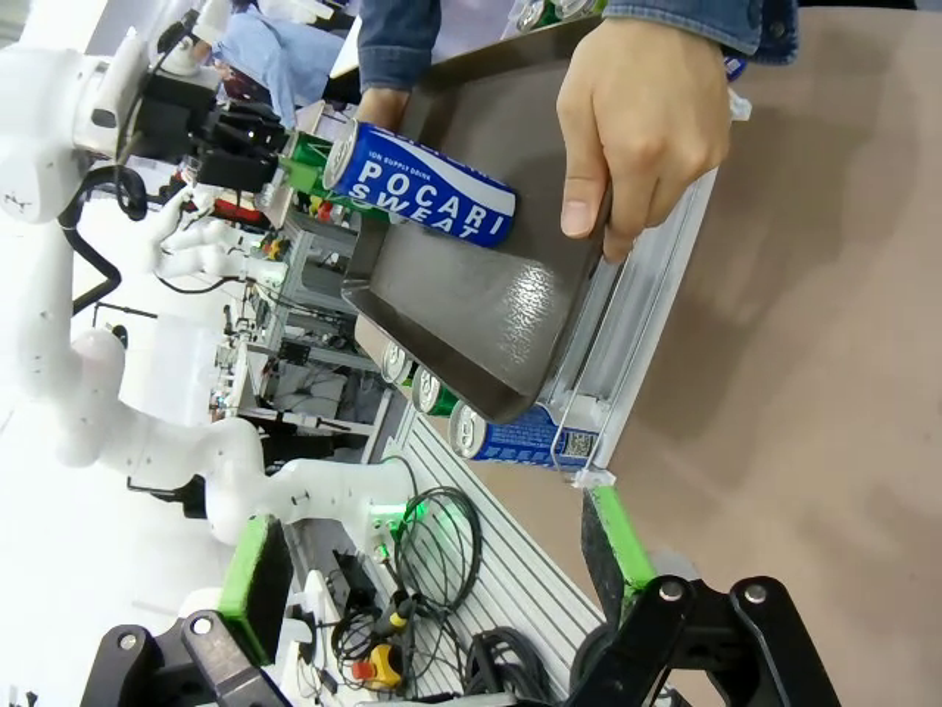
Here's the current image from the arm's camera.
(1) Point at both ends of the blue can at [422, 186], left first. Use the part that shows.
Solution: [331, 149] and [511, 225]
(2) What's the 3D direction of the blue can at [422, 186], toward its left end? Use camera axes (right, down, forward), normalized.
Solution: (-0.78, -0.20, -0.60)
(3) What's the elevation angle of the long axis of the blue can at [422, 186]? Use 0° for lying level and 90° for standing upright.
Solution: 87 deg
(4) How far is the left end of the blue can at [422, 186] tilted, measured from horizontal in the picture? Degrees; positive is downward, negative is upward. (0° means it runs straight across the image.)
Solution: -23
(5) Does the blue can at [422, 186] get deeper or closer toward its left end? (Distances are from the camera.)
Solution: closer
